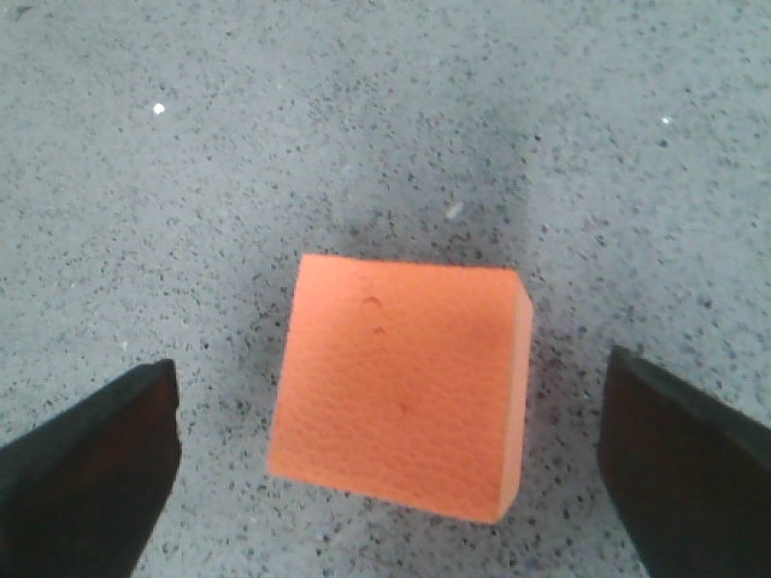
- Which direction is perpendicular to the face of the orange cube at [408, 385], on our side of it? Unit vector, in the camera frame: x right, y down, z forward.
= (-0.27, -0.19, -0.95)
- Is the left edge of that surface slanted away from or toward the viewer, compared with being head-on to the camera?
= away
